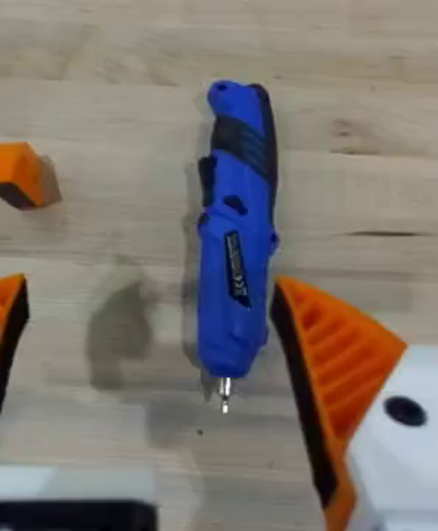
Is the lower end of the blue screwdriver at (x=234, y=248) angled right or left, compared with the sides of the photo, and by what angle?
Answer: left by 4°
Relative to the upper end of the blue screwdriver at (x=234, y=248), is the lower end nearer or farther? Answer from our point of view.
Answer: nearer
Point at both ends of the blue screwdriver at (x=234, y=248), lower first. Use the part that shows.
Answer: (x=223, y=412) and (x=245, y=81)
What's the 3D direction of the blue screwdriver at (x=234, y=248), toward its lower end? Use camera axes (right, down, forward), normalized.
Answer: x=-0.07, y=0.99, z=-0.12
